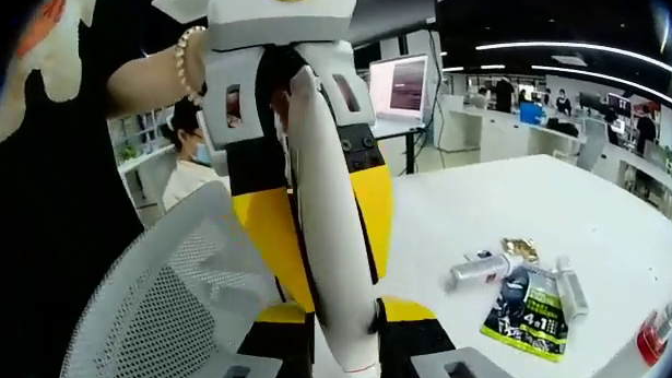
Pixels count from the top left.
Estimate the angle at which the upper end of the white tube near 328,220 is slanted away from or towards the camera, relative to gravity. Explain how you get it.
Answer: Ends: upper 303,67; lower 360,370
Axis, lower to upper (right, down, forward): [-0.17, -0.98, -0.05]
Up: [-0.10, -0.92, -0.38]
Result: Away by 20°.
